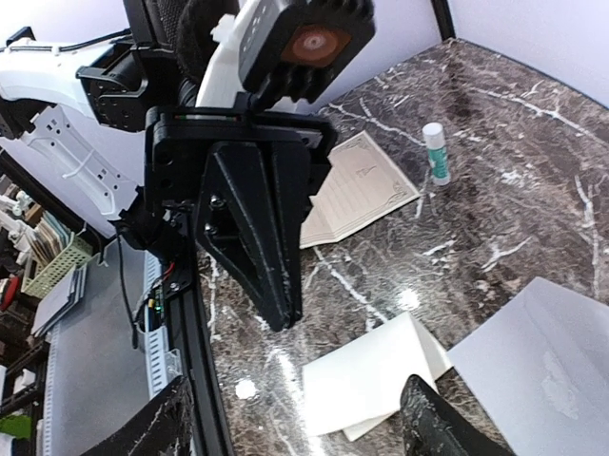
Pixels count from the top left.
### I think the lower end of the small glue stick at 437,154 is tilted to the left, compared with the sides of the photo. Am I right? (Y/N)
N

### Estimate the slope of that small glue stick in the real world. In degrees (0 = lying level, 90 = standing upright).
87 deg

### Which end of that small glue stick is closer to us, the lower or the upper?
Upper

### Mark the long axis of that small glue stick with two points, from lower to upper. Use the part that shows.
442,185 and 431,123

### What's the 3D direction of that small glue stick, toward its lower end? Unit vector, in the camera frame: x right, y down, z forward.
[0.40, 0.61, 0.69]

